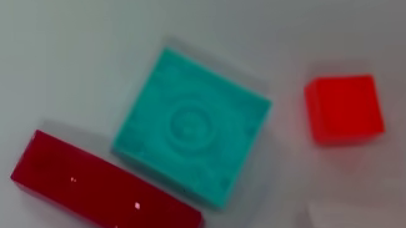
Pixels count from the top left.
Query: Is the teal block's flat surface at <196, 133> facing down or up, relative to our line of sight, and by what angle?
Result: 13 degrees up
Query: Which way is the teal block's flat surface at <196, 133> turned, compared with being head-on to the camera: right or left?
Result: Right
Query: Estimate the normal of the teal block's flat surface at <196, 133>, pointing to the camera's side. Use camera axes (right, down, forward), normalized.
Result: [0.24, -0.24, -0.94]
